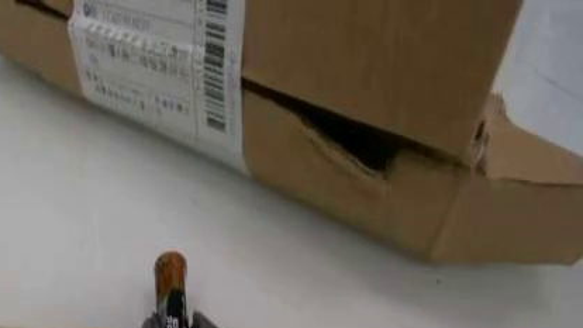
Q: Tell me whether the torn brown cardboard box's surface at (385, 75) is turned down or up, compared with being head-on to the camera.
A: down
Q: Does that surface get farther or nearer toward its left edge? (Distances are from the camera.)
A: farther
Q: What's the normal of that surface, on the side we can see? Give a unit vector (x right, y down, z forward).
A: (-0.44, 0.36, -0.82)
